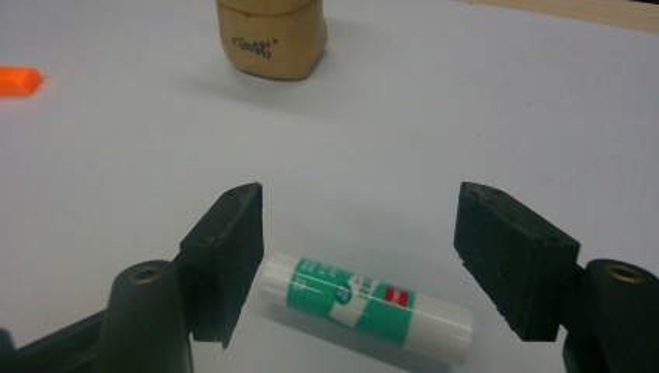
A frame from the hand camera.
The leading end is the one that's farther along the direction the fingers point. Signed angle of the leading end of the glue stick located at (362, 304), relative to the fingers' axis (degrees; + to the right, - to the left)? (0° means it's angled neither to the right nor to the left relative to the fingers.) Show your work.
Ends: left (264, 269); right (471, 342)
Axis, right to left (right, down, forward): [-0.94, -0.27, 0.21]
Fingers: [-0.01, -0.31, 0.95]
Result: -73
